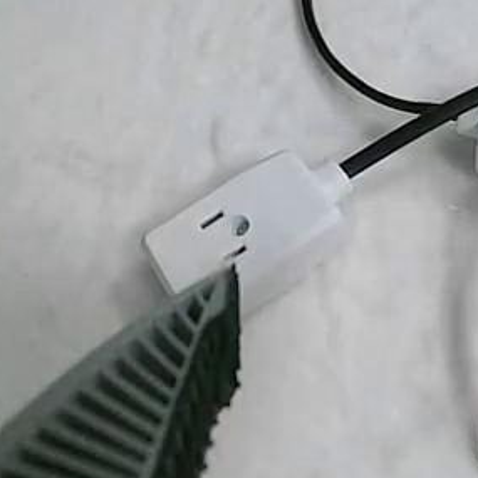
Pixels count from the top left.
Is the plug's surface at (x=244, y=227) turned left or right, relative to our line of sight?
left
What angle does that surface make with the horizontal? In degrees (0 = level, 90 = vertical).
2 degrees
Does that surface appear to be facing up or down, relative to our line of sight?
up
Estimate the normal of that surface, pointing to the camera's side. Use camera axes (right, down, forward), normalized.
x=-0.15, y=-0.34, z=-0.93
